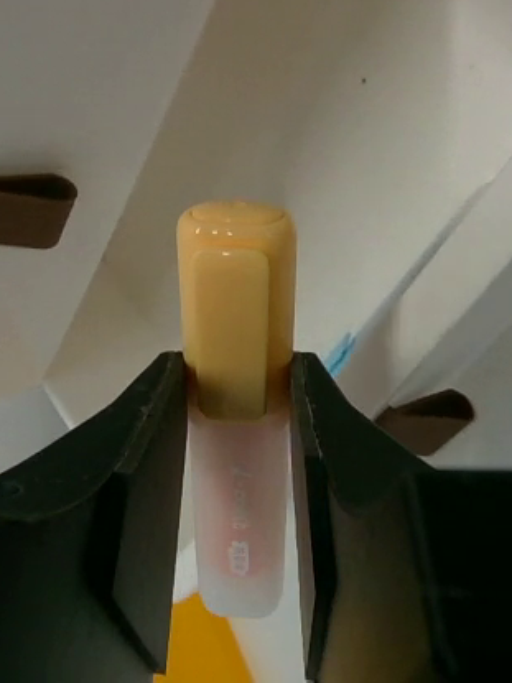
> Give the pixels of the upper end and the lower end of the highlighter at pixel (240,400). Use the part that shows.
(234,203) and (245,616)
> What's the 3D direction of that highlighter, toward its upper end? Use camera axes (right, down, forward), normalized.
x=-0.01, y=-0.84, z=-0.54
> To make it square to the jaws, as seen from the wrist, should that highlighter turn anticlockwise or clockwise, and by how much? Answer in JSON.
{"turn": "none", "degrees": 0}
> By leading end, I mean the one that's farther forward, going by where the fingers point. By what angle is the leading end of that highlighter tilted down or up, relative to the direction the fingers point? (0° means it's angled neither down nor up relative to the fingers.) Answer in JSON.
{"direction": "up", "degrees": 68}
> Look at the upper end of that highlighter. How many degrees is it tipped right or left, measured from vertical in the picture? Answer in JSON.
{"direction": "left", "degrees": 2}
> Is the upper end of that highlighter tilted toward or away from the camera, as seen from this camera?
toward
